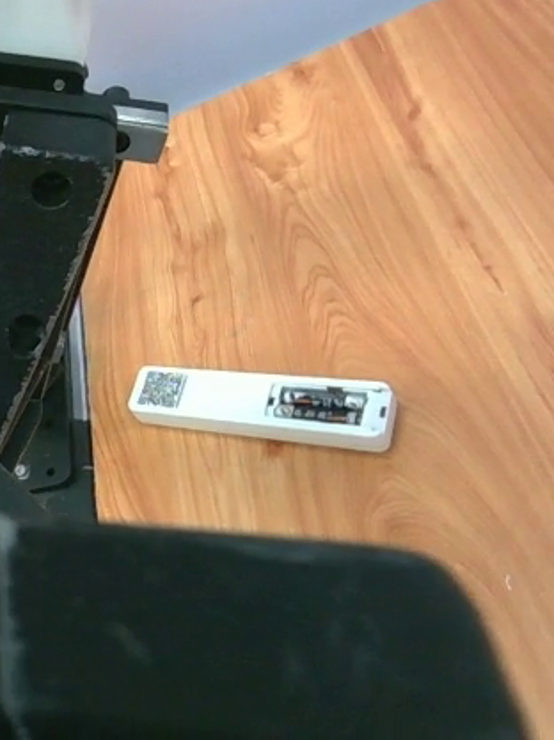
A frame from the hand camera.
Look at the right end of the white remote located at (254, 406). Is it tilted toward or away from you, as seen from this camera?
Toward
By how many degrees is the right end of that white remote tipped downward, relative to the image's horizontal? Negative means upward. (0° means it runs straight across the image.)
7
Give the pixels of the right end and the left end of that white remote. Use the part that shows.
(394, 422) and (131, 391)
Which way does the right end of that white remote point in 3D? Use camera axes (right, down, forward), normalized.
x=0.94, y=0.07, z=-0.32
